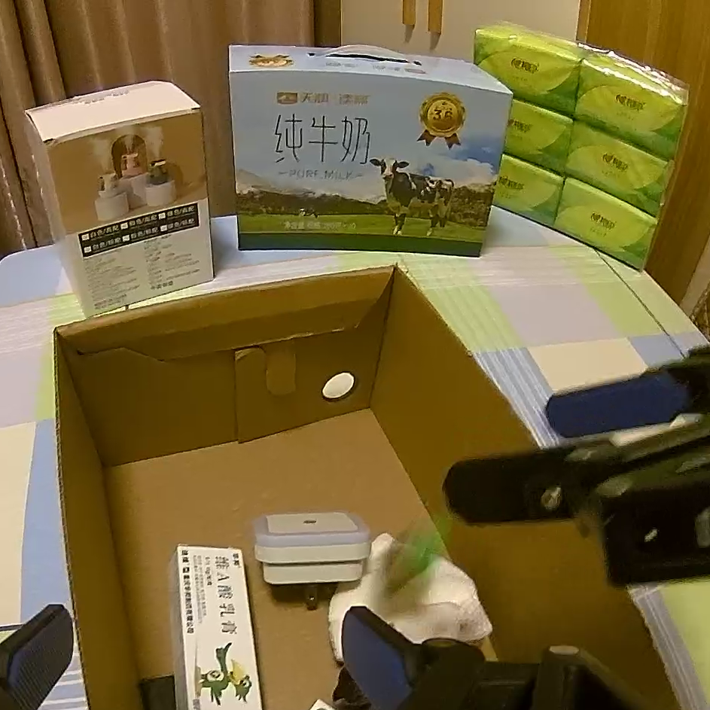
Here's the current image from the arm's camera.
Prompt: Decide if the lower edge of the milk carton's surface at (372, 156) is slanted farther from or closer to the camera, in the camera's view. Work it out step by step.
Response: Normal (right, down, forward): (0.15, 0.65, -0.74)
Result: Farther.

